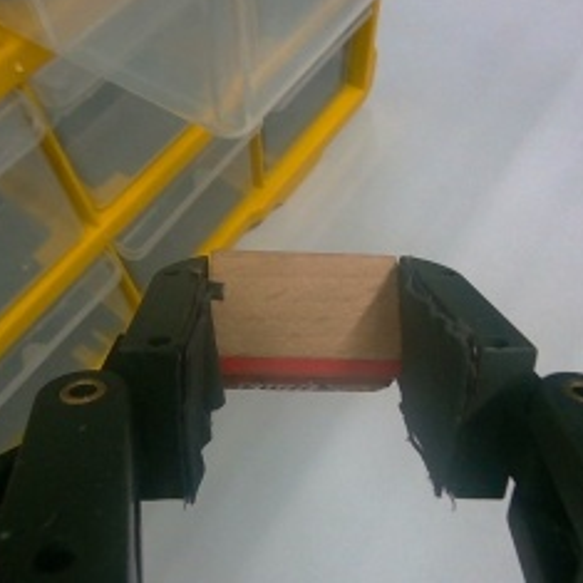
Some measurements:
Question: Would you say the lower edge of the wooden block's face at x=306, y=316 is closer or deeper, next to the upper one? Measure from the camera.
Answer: closer

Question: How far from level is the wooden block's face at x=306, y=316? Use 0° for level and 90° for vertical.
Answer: 16°

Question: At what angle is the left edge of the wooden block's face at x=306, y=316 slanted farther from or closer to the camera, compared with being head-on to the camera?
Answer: closer to the camera by 6°

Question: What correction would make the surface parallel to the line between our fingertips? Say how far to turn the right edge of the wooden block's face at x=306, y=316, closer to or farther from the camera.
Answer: turn it closer to the camera by 1°

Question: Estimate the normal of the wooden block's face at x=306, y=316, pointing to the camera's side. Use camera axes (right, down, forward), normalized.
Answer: (0.08, -0.22, -0.97)

